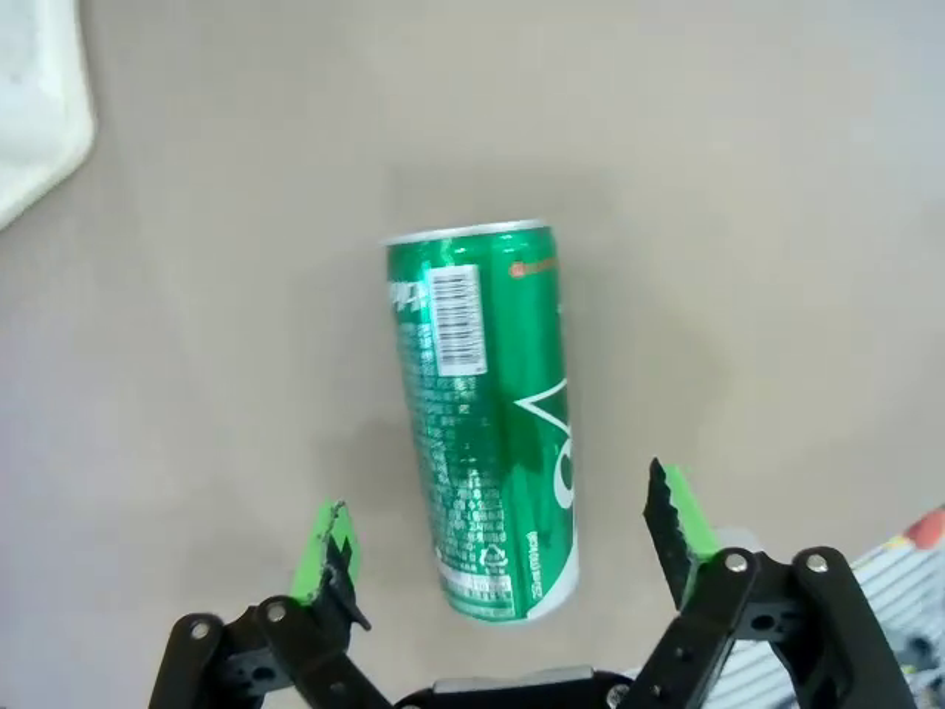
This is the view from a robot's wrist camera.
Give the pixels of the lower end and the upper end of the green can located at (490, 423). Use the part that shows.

(516, 621) and (462, 226)

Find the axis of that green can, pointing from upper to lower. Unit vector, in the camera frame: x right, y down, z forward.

(0.14, 0.97, 0.21)

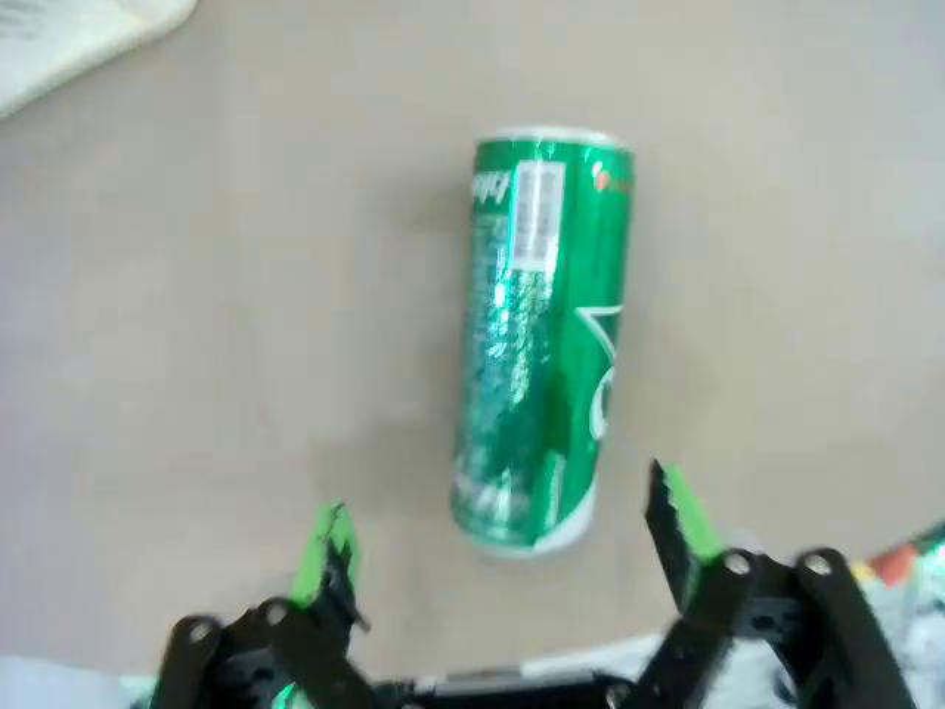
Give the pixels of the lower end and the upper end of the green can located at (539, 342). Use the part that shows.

(517, 555) and (555, 128)

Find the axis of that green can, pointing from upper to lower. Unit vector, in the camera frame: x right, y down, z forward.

(-0.06, 0.98, 0.21)

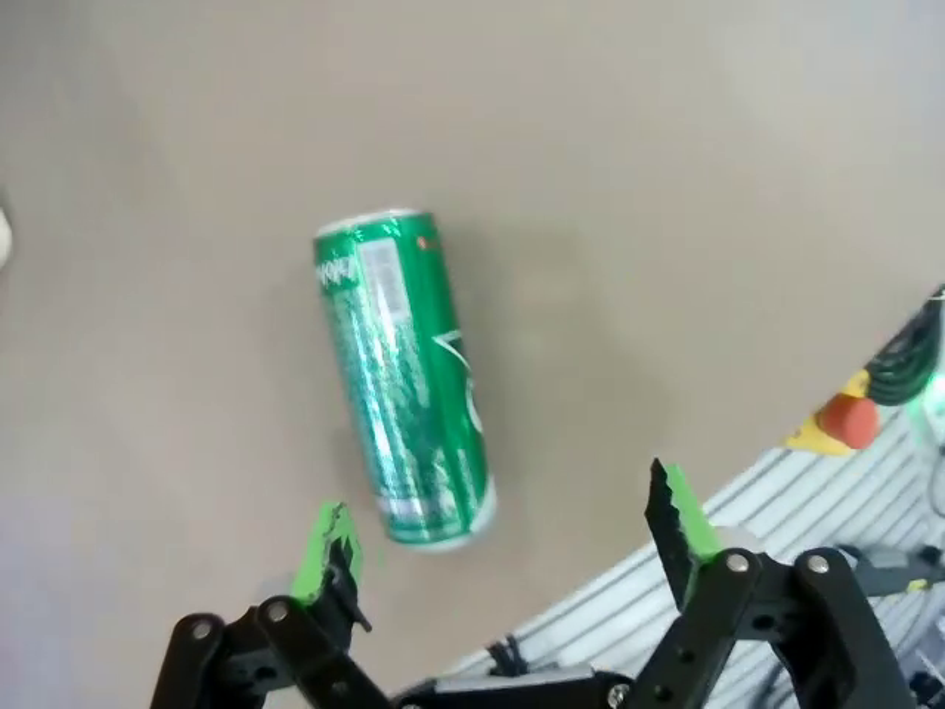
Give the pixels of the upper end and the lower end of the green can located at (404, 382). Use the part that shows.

(357, 216) and (455, 546)

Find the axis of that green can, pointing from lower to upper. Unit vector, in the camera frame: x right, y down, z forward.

(-0.26, -0.96, -0.14)

